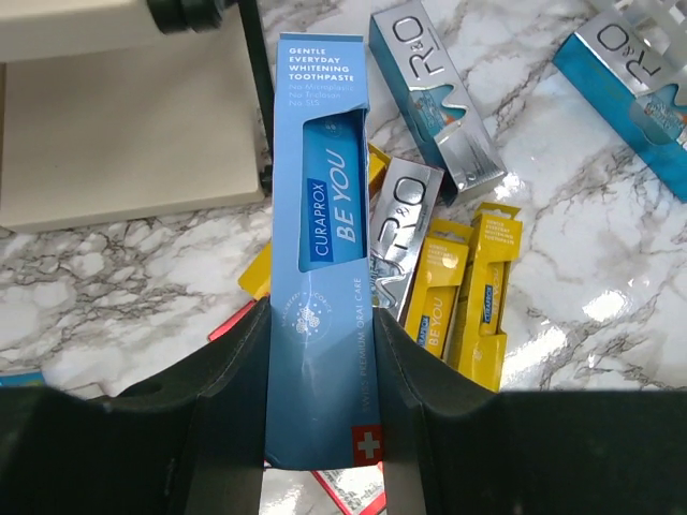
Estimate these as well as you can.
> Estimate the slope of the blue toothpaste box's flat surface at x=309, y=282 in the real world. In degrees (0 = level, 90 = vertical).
11 deg
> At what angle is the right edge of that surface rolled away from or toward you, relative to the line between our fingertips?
6 deg away
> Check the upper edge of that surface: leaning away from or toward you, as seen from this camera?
away
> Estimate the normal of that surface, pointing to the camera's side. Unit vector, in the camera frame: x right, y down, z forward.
x=0.09, y=-0.33, z=-0.94
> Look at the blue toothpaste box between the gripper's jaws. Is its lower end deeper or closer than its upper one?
closer
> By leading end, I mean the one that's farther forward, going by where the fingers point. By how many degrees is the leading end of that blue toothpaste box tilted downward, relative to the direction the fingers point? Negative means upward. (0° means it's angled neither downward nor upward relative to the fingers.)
-20
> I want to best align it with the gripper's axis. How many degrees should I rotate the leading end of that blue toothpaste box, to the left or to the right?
turn it 1 deg right
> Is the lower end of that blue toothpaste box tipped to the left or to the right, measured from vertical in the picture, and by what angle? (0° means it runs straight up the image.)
0 deg
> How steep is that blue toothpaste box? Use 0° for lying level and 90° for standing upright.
10 deg
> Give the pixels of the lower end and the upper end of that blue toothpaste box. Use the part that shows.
x=321, y=469 and x=323, y=35
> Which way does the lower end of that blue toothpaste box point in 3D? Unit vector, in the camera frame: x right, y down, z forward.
x=0.01, y=0.94, z=-0.35
